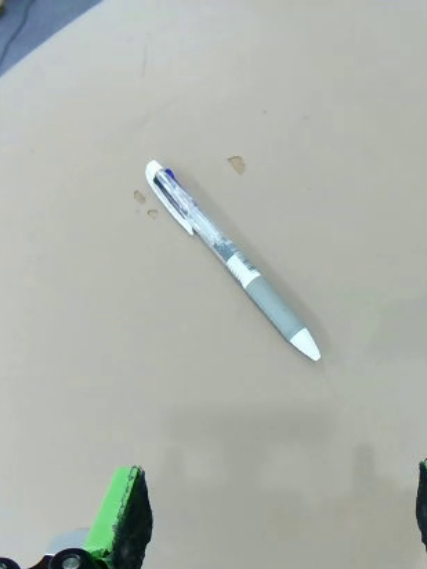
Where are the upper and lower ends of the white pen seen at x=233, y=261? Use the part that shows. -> x=144, y=166 and x=320, y=357
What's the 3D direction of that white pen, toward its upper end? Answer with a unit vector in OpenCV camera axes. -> (-0.62, -0.70, 0.36)
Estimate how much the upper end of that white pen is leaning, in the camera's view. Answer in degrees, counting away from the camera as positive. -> 23
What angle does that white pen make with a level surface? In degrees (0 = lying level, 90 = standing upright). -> 2°.
